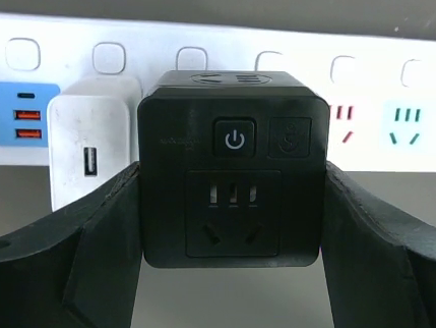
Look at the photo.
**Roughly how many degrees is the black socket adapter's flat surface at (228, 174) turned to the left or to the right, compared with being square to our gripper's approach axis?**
5 degrees to the right

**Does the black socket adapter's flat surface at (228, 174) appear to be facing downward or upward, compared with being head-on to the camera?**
Downward

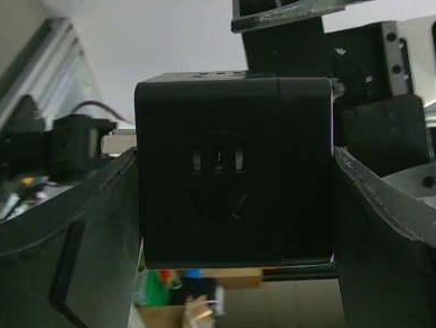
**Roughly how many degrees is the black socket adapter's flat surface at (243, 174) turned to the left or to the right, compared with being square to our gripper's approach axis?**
2 degrees to the left

